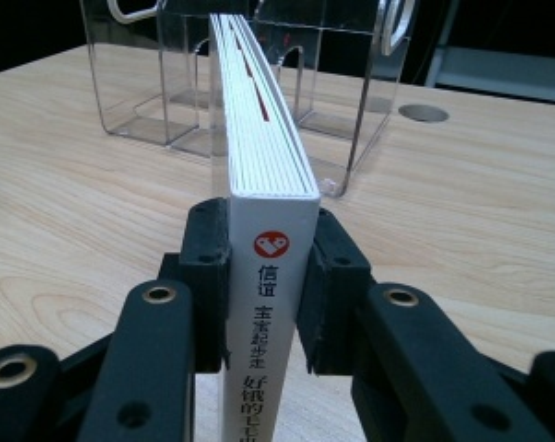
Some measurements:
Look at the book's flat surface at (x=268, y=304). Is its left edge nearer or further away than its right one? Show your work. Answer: Normal (right, down, forward): x=0.15, y=0.51, z=-0.84
Result: Nearer
